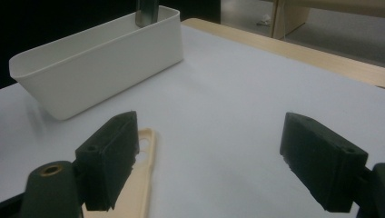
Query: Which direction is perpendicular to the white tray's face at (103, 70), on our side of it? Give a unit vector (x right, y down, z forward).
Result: (0.61, 0.51, -0.61)
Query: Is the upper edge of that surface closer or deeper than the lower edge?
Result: Closer
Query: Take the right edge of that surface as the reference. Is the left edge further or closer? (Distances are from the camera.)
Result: Closer
